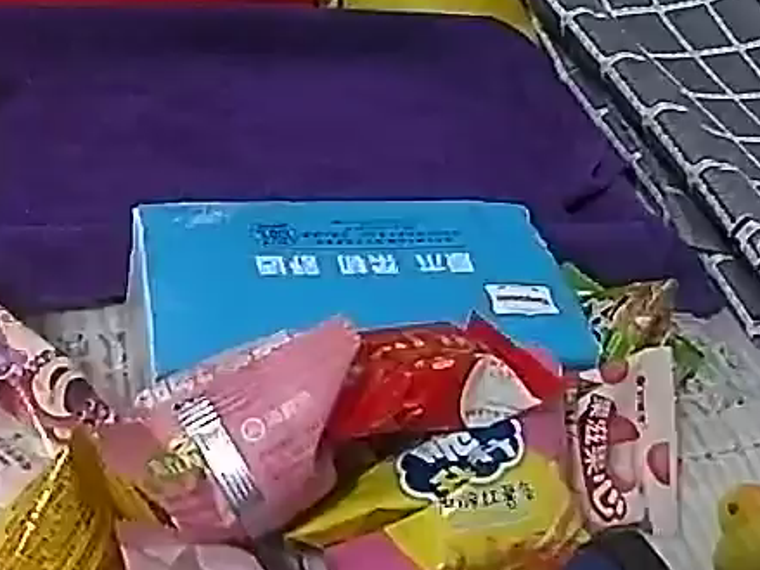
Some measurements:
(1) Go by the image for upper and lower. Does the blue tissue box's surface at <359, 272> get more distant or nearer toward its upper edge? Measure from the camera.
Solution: More distant
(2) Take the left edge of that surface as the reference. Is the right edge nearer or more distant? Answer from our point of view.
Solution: More distant
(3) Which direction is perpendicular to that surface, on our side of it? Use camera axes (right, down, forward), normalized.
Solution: (0.19, -0.72, -0.67)
